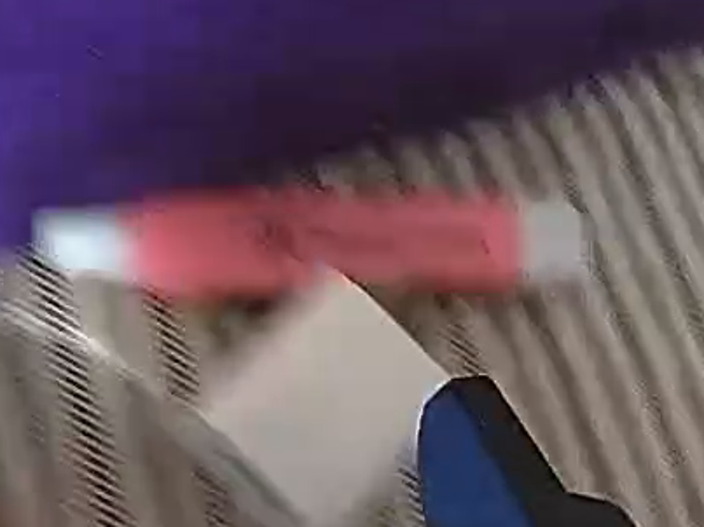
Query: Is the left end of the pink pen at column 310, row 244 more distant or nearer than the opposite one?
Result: Nearer.
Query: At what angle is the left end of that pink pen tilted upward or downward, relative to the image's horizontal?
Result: 0°.
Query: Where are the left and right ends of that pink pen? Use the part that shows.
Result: column 33, row 241 and column 586, row 241
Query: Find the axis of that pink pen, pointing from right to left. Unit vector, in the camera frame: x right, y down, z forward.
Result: x=-0.95, y=0.00, z=-0.30
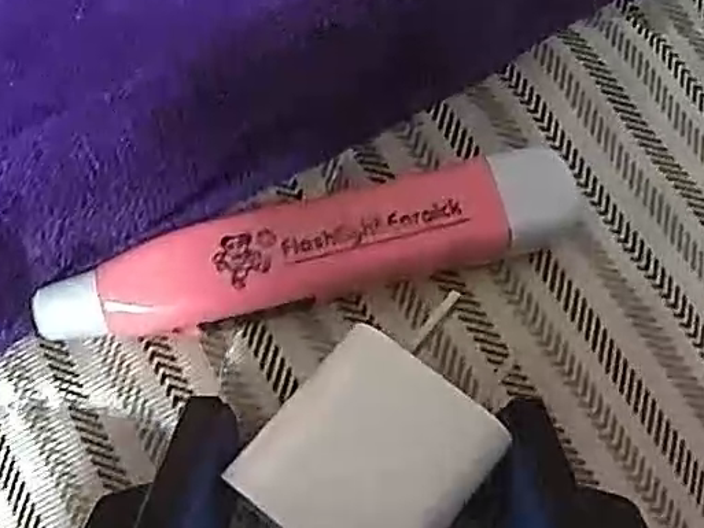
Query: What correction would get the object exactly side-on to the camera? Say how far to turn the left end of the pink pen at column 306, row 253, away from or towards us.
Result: Turn it away from us by 4°.
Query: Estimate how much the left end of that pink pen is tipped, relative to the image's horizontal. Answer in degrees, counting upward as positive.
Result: -13
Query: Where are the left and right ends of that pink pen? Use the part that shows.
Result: column 33, row 316 and column 579, row 187
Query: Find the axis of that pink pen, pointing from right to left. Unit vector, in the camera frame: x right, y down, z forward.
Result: x=-0.96, y=0.23, z=-0.12
